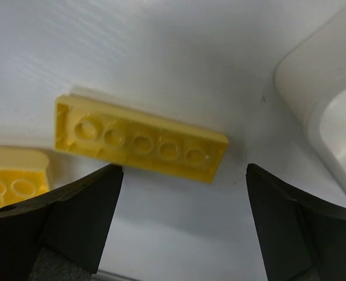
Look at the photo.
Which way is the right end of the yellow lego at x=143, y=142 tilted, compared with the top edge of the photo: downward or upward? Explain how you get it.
Ends: right x=223, y=161; left x=50, y=119
Result: Down

